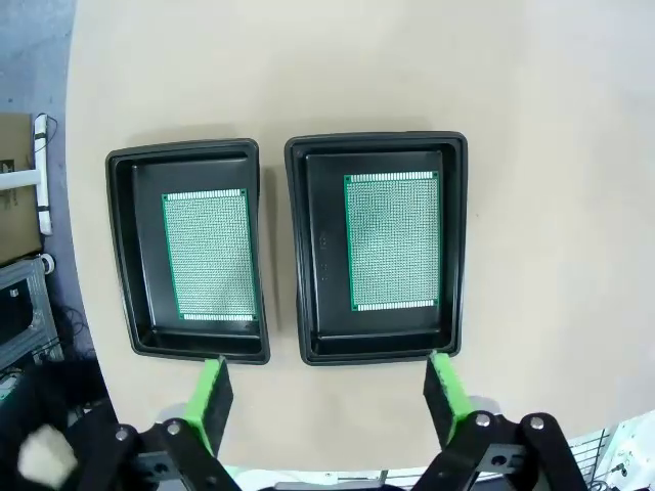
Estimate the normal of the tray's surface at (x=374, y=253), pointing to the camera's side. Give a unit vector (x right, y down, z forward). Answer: x=0.01, y=0.24, z=-0.97
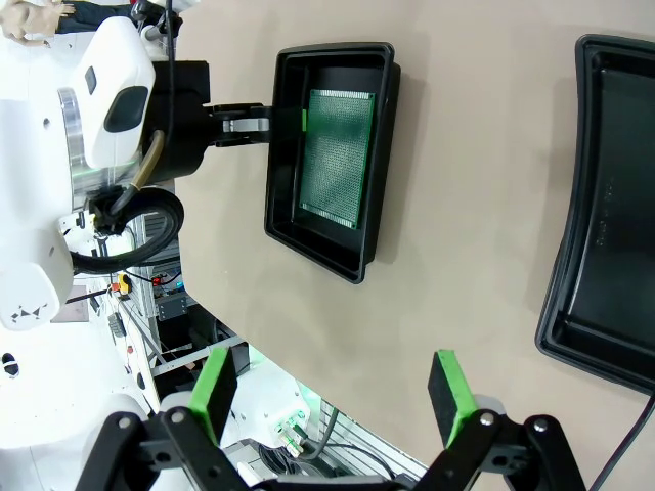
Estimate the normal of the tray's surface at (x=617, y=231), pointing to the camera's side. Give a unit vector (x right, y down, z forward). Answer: x=-0.72, y=0.18, z=-0.67
